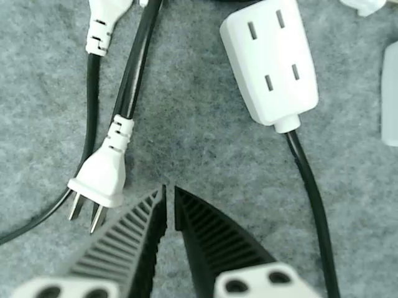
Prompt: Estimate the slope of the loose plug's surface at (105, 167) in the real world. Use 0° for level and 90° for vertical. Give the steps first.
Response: Normal (right, down, forward): (0.03, -0.04, -1.00)
Up: (0.04, 0.13, -0.99)
Result: 9 deg

